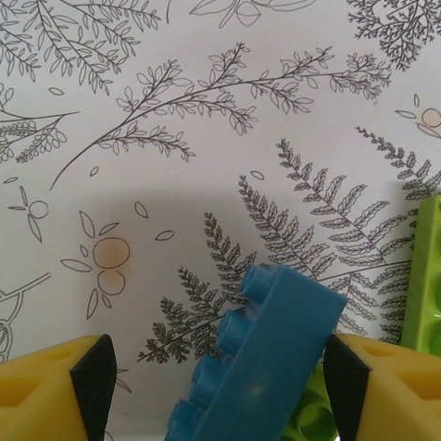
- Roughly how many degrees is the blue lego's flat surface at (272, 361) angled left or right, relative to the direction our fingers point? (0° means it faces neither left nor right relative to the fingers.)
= right by 1°
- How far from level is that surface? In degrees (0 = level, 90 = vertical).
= 3°
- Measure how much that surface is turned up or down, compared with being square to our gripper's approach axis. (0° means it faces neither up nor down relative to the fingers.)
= up by 30°
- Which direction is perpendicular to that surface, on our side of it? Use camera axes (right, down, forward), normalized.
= x=0.03, y=-0.06, z=-1.00
